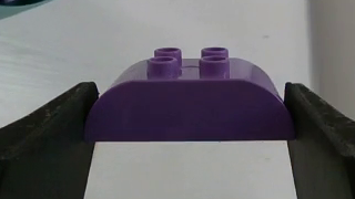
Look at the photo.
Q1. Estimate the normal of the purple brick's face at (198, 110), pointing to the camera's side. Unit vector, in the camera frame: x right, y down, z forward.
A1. (-0.07, 0.29, -0.96)

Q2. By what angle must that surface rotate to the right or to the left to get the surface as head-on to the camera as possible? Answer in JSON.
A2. {"turn": "right", "degrees": 1}

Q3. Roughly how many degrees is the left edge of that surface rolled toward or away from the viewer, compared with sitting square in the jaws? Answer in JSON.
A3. {"direction": "none", "degrees": 0}

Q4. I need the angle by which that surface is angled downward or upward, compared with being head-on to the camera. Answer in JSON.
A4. {"direction": "down", "degrees": 18}

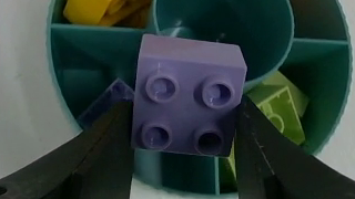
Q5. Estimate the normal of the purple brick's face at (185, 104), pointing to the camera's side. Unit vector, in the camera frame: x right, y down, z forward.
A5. (0.00, 0.38, -0.93)

